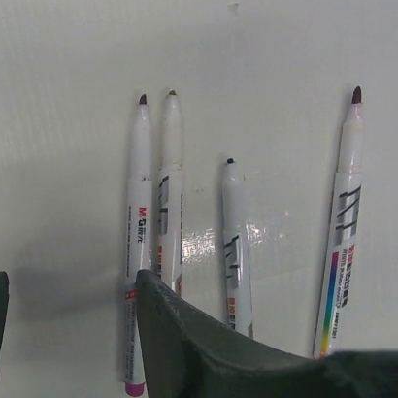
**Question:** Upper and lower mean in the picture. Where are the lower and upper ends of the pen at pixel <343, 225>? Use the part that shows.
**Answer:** <327, 361> and <358, 86>

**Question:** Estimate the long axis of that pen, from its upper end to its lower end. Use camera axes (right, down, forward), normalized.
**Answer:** x=-0.03, y=0.99, z=0.14

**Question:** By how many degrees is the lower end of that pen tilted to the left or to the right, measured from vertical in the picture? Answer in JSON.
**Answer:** {"direction": "left", "degrees": 6}

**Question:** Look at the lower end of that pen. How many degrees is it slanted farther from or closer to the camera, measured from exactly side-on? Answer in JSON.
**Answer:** {"direction": "farther", "degrees": 12}

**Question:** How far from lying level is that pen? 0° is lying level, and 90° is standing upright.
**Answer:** 2 degrees

